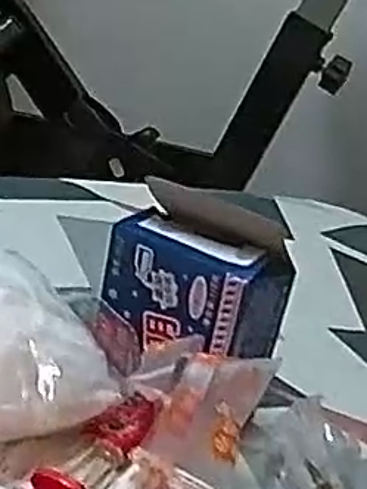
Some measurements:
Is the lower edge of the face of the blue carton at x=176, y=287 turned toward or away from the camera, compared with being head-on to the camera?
away from the camera
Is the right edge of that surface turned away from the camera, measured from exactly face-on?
no
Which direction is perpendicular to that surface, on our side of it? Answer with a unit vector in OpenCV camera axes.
x=-0.59, y=0.16, z=-0.79
